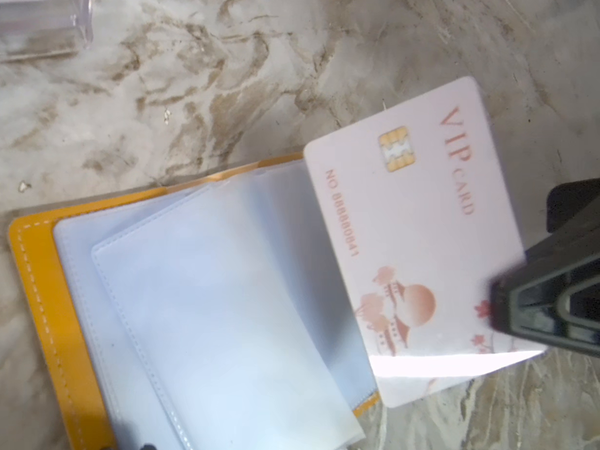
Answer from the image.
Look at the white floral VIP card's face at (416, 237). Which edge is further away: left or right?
Right.
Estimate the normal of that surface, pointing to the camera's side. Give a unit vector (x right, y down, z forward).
x=0.41, y=-0.07, z=-0.91
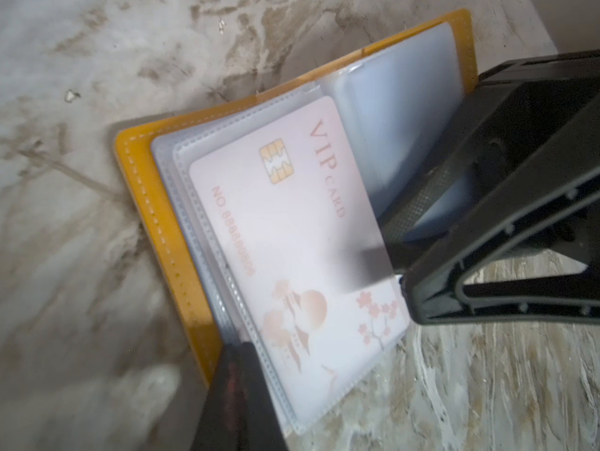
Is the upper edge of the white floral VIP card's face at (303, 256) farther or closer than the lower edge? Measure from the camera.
Closer.
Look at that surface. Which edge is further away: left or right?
Right.
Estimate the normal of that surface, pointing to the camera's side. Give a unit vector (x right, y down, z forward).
x=0.55, y=0.10, z=-0.83
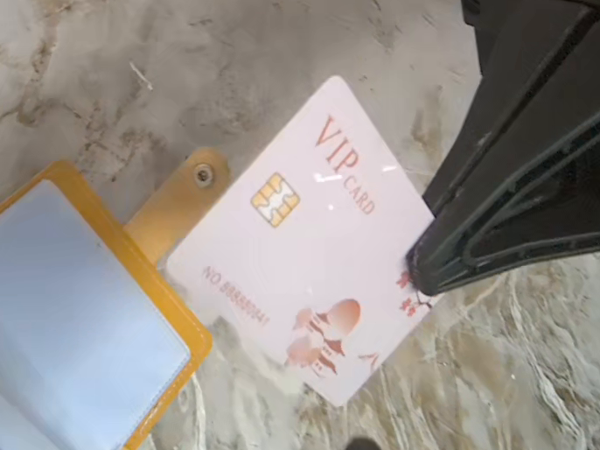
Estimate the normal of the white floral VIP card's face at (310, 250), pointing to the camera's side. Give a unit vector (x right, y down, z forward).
x=0.56, y=0.47, z=-0.68
